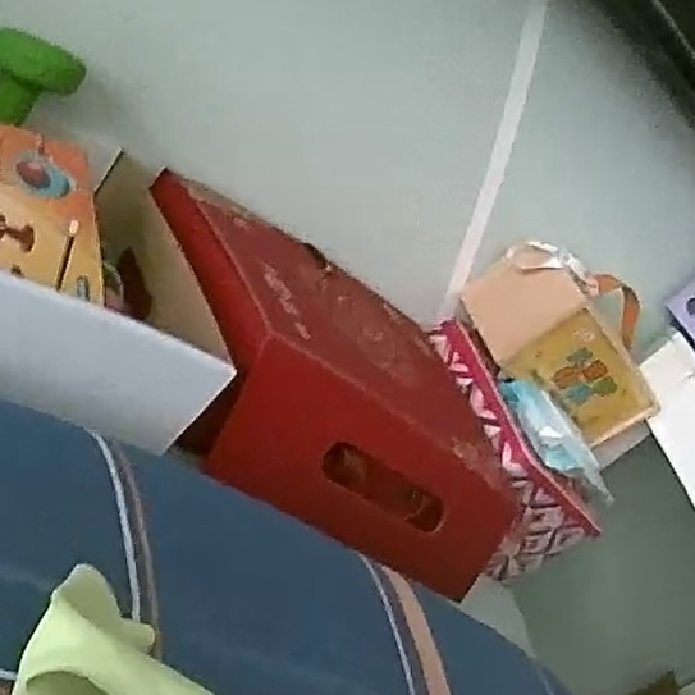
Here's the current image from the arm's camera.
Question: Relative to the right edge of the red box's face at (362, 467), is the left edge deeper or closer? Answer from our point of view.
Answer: closer

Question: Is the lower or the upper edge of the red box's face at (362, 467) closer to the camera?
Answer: upper

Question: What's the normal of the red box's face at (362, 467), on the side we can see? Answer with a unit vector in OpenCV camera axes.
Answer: (0.58, 0.32, -0.75)

